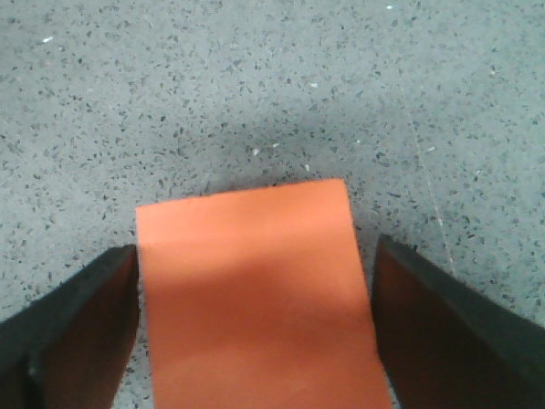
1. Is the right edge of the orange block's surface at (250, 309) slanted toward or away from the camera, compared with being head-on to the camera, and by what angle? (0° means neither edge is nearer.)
away from the camera by 3°
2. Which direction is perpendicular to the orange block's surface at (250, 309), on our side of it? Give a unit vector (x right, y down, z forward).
(0.09, -0.21, -0.97)
